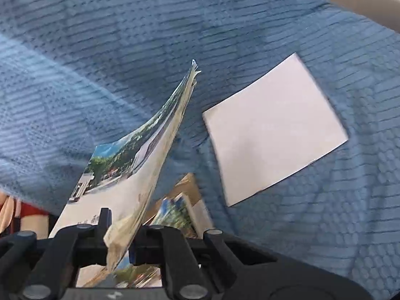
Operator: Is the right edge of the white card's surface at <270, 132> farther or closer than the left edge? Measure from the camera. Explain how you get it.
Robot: Normal (right, down, forward): x=-0.62, y=-0.34, z=-0.71
Result: closer
